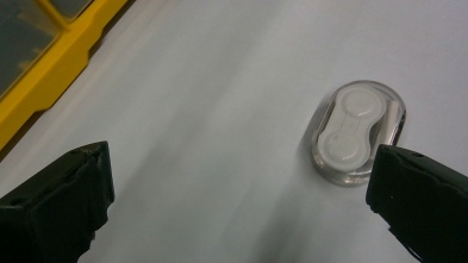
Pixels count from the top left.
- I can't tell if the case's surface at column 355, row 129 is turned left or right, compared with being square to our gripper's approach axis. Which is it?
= left
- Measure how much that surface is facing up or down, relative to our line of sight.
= up by 26 deg
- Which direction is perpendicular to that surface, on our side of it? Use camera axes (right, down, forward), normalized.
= (-0.06, -0.41, -0.91)
